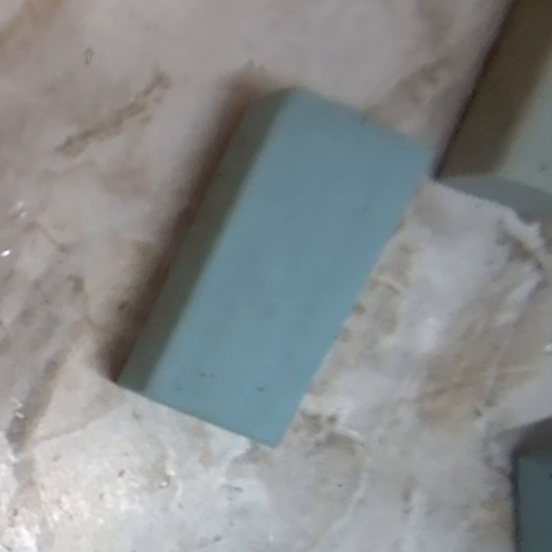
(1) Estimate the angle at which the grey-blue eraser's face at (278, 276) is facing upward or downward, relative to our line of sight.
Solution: downward by 5°
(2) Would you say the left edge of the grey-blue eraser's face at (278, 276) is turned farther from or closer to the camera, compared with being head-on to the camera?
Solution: closer to the camera
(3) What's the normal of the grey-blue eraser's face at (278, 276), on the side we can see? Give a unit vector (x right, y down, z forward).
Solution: (0.61, 0.07, -0.79)
